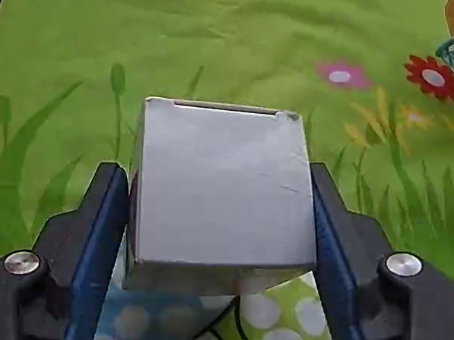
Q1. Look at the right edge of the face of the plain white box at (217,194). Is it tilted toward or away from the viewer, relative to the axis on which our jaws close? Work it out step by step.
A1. Normal (right, down, forward): x=0.24, y=-0.37, z=-0.90
Line between the fingertips: x=1.00, y=0.00, z=0.05
Result: away from the viewer

